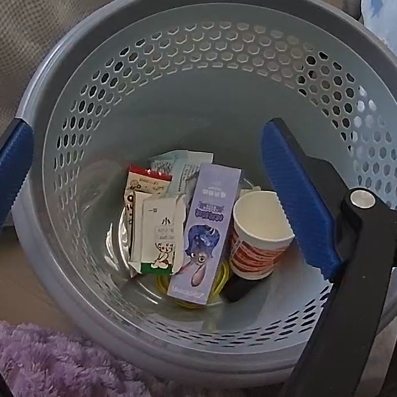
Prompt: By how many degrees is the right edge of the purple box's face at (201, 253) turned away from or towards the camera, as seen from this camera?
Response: towards by 12°

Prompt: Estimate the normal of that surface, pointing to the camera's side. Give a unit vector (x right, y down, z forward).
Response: [-0.21, -0.04, -0.98]

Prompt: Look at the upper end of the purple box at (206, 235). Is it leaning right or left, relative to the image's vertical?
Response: right

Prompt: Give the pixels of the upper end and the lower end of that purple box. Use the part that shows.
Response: (220, 165) and (189, 304)

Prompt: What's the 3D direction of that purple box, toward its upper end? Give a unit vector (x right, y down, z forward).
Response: [0.19, -0.98, 0.03]

